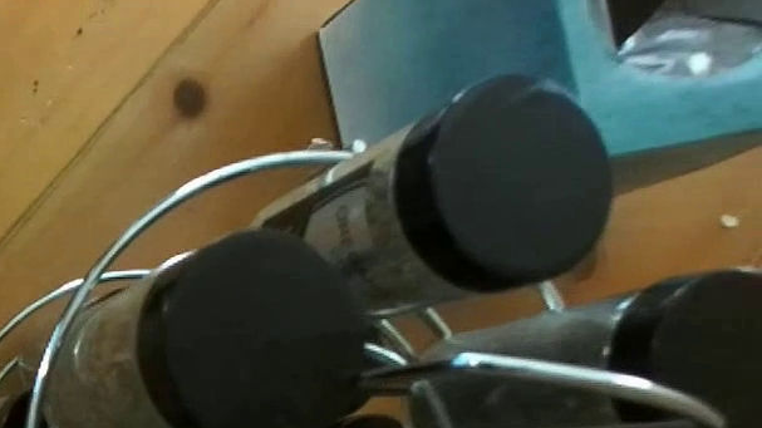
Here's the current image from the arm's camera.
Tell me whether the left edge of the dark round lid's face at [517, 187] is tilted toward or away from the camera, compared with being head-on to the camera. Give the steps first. Normal (right, down, forward): (0.50, -0.27, -0.82)
Result: Toward.
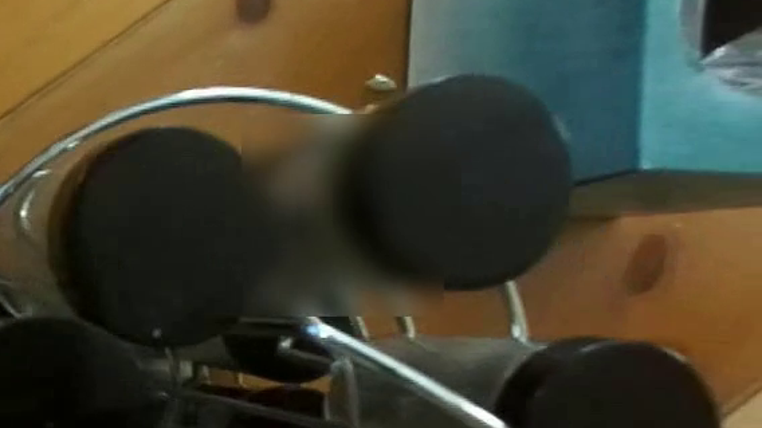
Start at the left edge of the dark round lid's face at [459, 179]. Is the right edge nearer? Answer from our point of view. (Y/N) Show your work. Normal (right, down, forward): (0.45, -0.10, -0.89)
Result: N
